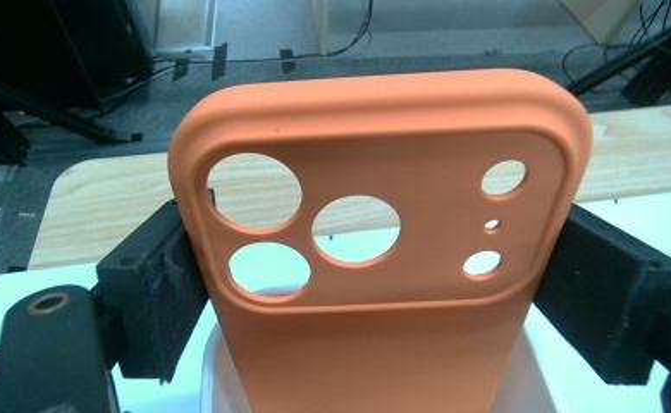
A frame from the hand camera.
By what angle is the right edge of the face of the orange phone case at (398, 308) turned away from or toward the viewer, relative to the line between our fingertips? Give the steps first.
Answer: Normal (right, down, forward): (0.03, 0.53, -0.85)
Line between the fingertips: (1.00, 0.00, 0.03)
Result: 0°
